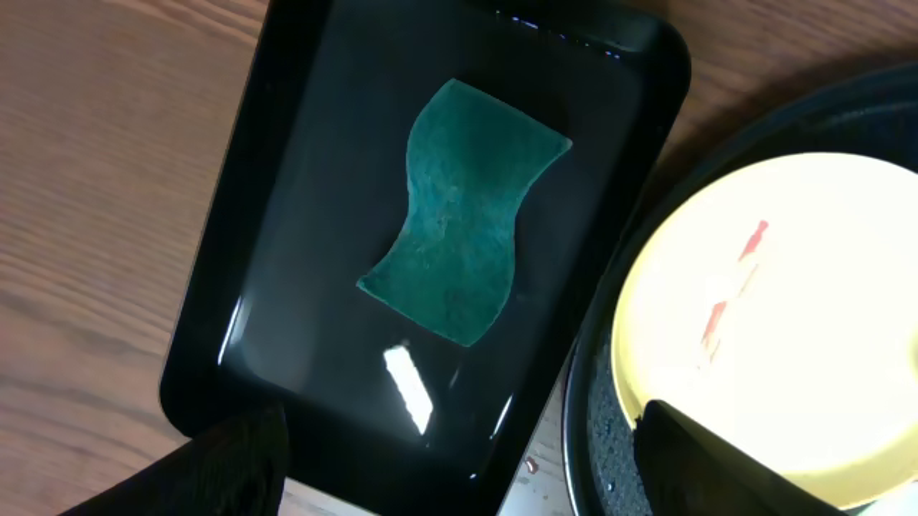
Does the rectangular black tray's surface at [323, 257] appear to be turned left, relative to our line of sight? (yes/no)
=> yes
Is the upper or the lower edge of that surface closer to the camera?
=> upper
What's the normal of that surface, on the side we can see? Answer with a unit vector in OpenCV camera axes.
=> x=-0.08, y=0.14, z=-0.99
